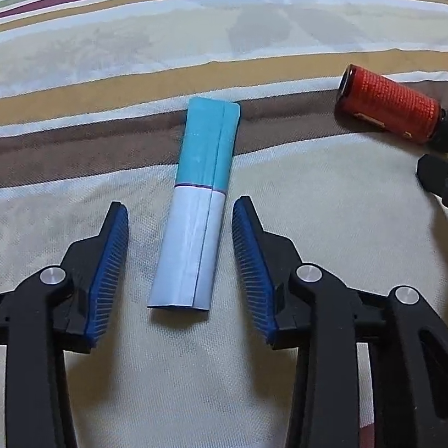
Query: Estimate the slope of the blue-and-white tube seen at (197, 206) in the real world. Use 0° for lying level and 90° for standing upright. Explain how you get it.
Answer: Ends: upper (213, 97); lower (179, 313)
Axis, lower to upper (right, down, forward): x=0.10, y=-0.93, z=0.35
Up: x=0.08, y=-0.38, z=-0.92
Result: 2 degrees
